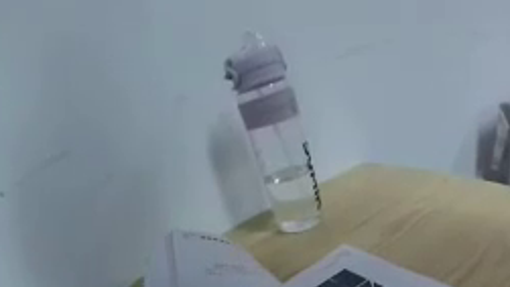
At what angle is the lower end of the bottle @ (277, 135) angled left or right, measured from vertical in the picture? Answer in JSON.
{"direction": "right", "degrees": 14}
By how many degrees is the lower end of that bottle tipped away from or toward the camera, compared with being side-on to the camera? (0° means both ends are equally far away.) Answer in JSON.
{"direction": "away", "degrees": 7}
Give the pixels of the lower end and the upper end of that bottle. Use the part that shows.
(299, 230) and (248, 33)
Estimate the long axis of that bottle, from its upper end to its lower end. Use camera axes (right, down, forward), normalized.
x=0.27, y=0.95, z=0.12
